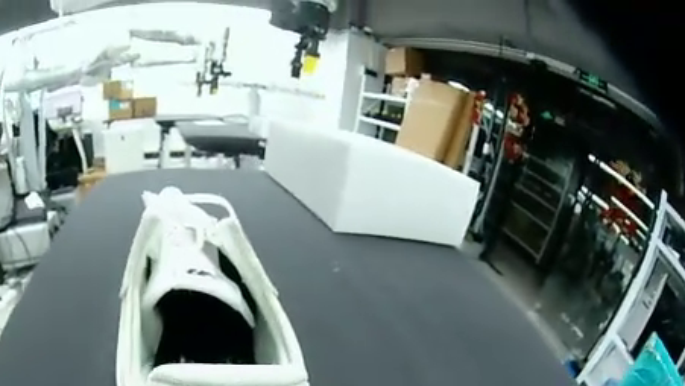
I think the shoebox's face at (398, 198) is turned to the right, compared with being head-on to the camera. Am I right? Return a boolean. true
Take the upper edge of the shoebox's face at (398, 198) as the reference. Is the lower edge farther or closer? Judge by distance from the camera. farther
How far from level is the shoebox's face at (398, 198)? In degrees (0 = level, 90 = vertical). 88 degrees
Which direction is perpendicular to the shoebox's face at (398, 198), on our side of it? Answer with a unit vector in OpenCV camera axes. (0.46, 0.34, -0.82)
